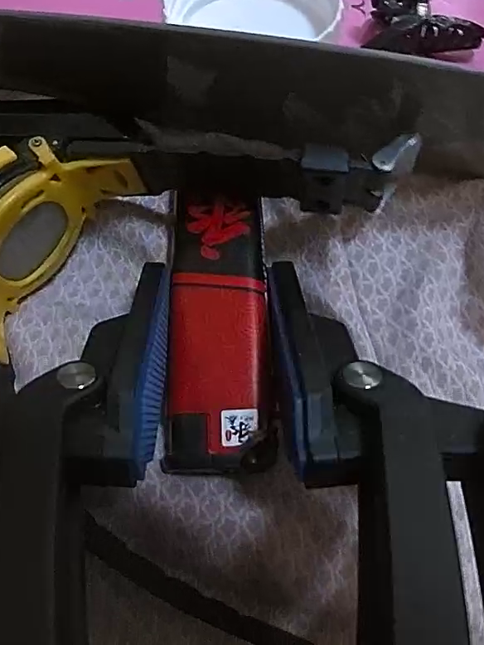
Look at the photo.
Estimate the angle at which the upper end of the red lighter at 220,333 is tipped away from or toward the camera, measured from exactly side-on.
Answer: Away from the camera by 22 deg
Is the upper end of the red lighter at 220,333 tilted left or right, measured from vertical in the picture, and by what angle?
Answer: Left by 2 deg
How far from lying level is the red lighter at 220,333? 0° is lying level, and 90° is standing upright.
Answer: 8 deg
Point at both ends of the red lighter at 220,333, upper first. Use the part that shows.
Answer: 215,192 and 224,473
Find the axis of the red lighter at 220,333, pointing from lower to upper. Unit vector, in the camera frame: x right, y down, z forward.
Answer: x=-0.05, y=-0.93, z=0.37
